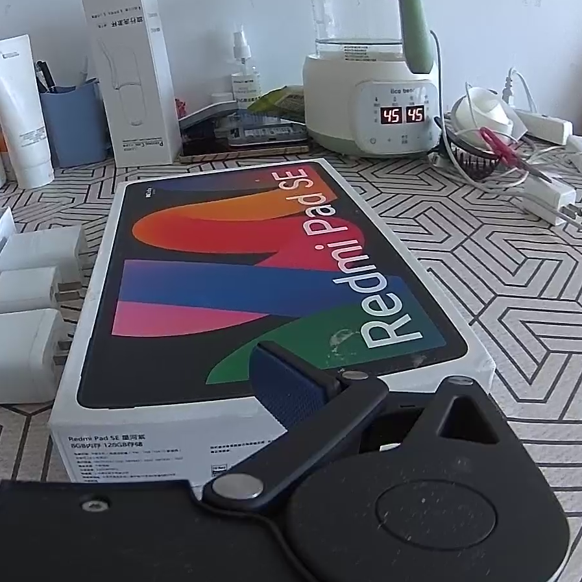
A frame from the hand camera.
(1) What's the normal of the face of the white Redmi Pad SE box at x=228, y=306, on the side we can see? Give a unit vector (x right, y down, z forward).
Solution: (-0.01, -0.84, -0.54)
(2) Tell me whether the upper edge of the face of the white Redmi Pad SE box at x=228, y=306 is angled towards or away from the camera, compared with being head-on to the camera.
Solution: away from the camera
